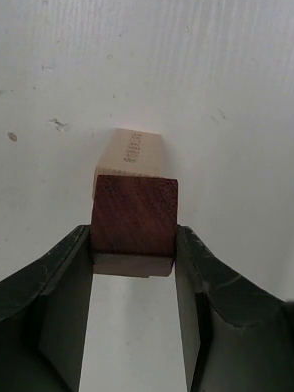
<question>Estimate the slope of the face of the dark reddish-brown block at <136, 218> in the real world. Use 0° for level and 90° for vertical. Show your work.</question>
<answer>Normal (right, down, forward): x=0.04, y=-0.33, z=-0.94
Up: x=-0.03, y=0.36, z=-0.93
Result: 40°</answer>
